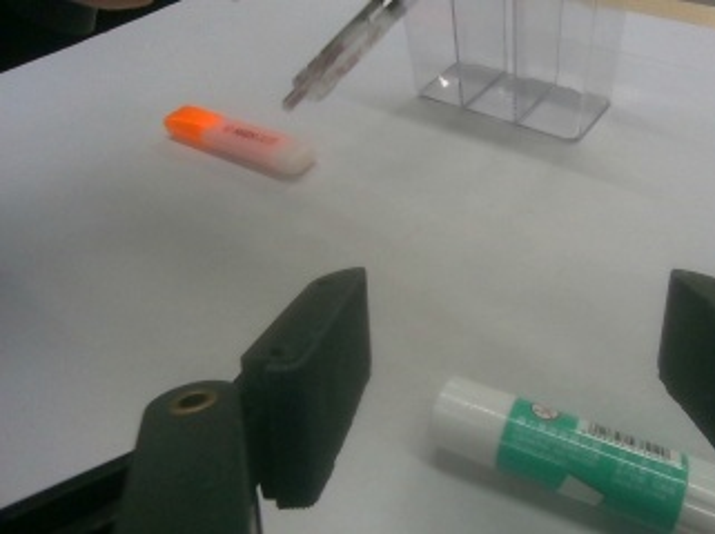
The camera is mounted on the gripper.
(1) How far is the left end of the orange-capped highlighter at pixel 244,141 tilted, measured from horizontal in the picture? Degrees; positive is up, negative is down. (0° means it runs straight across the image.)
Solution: 18
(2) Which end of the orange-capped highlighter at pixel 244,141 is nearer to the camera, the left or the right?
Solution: The right end
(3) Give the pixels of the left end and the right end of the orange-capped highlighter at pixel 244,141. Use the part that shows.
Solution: 166,116 and 312,163
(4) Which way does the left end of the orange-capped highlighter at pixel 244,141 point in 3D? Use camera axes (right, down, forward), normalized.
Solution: [-0.78, -0.32, 0.54]
